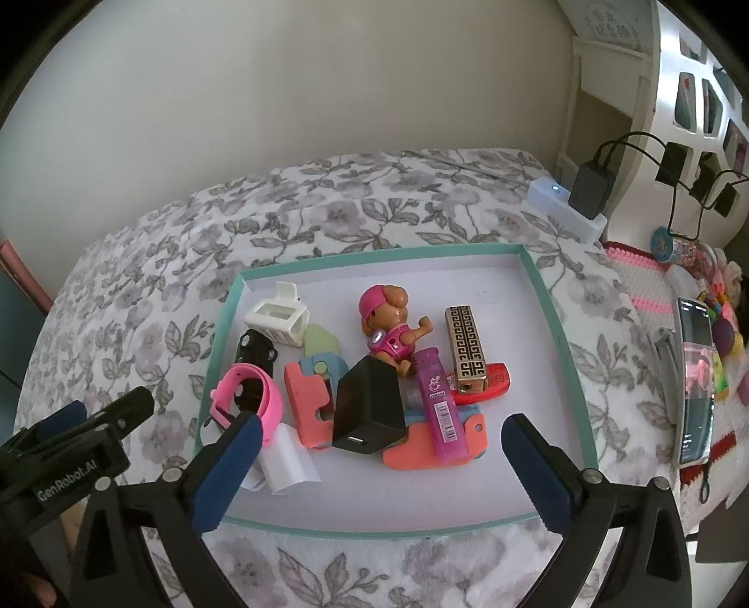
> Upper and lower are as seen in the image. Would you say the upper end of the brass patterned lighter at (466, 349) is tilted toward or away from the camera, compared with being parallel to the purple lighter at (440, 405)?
Away
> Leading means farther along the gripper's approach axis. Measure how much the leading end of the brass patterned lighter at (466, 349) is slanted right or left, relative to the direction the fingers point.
Right by 4°
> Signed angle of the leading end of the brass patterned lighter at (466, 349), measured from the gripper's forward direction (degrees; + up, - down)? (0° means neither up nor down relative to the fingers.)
25
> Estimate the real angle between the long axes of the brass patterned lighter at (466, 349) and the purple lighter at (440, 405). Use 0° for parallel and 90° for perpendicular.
22°
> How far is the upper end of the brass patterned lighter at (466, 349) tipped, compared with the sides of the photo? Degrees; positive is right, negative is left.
-13
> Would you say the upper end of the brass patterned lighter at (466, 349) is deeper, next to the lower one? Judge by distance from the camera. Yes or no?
Yes
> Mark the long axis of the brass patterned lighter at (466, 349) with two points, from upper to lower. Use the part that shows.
(455, 305) and (475, 393)
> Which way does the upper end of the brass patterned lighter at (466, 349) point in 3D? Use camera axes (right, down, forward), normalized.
(0.07, -0.58, 0.81)
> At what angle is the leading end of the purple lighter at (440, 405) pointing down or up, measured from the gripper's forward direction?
Up by 43°
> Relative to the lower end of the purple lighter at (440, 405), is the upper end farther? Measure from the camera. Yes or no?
Yes
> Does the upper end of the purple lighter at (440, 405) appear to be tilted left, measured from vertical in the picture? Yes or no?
Yes
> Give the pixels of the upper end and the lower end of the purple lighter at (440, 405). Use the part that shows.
(424, 349) and (455, 461)
